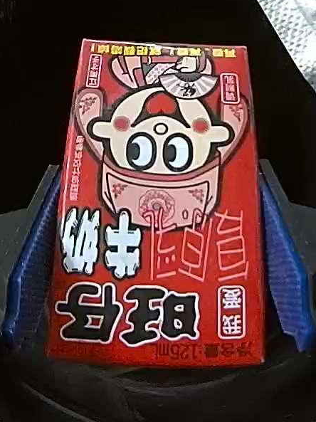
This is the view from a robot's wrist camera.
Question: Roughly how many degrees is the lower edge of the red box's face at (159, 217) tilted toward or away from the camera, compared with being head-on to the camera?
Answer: Toward by 12°

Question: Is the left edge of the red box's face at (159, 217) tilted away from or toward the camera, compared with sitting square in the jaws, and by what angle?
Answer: 0°

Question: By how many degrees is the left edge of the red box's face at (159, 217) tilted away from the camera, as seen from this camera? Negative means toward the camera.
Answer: -1

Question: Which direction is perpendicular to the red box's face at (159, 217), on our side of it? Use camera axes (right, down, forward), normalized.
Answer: [0.02, -0.23, -0.97]

